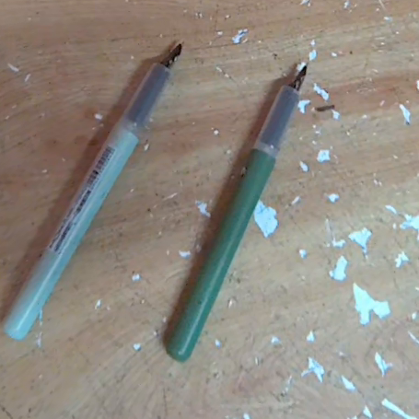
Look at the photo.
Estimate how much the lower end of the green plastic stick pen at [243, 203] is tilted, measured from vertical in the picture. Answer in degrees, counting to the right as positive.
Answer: -23
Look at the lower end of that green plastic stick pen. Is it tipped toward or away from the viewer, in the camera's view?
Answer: toward
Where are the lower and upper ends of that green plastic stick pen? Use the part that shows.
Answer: [177, 360] and [302, 64]
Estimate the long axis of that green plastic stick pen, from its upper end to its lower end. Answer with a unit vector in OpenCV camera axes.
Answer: x=-0.44, y=0.89, z=-0.15
